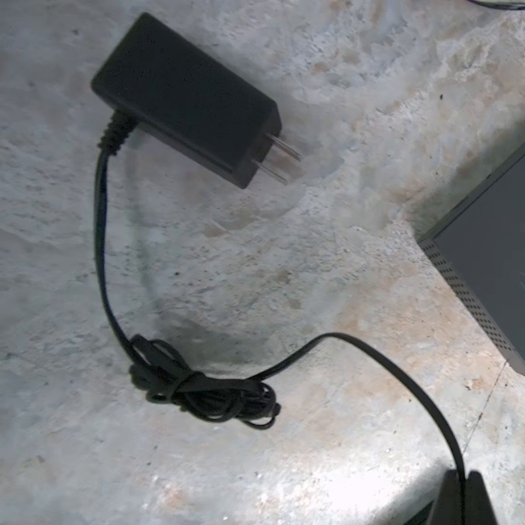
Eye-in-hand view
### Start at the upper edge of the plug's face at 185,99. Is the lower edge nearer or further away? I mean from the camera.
nearer

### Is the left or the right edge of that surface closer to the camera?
the right edge

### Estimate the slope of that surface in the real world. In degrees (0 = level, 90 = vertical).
2°

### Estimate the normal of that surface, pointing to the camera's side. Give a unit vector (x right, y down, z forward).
(-0.17, -0.11, -0.98)

